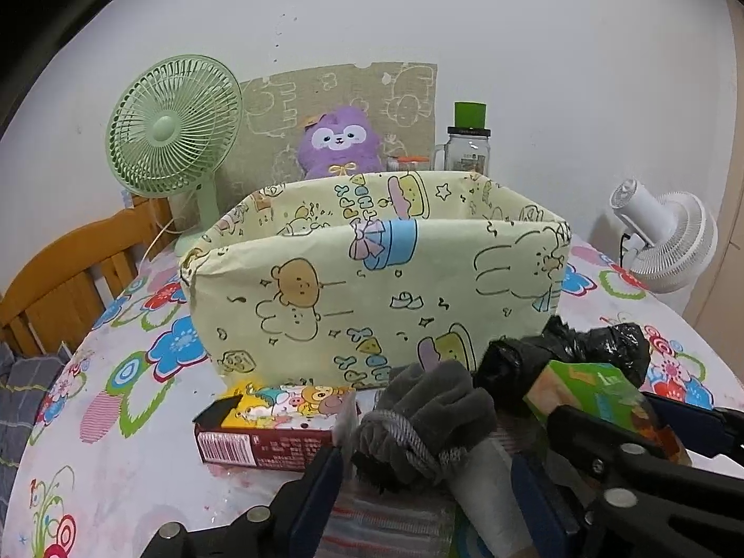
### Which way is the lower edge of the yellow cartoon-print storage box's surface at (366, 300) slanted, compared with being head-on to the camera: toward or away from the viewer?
away from the viewer

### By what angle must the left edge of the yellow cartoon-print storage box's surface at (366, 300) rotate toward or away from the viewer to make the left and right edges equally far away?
turn it 5° away from the viewer

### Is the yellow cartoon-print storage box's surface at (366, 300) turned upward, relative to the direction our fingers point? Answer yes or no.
no

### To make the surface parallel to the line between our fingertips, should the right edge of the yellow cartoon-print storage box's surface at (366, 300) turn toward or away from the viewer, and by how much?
turn it 12° toward the viewer

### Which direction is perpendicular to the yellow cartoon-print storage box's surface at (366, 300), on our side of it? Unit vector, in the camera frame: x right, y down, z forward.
[0.08, 0.48, -0.88]

